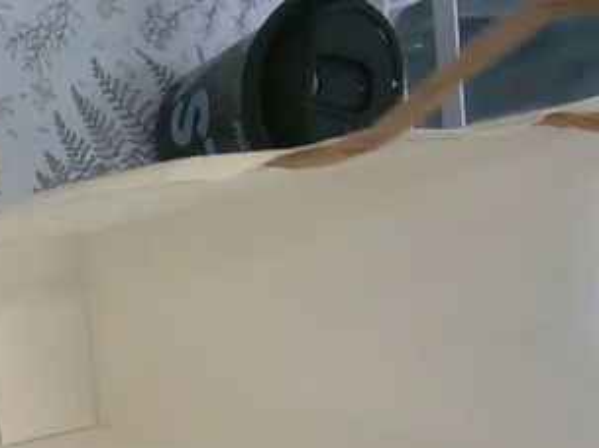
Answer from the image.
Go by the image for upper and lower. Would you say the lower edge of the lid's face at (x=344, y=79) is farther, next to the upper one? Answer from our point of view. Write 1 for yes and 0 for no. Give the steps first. Normal (right, down, forward): x=0.64, y=-0.09, z=-0.76
Result: 0
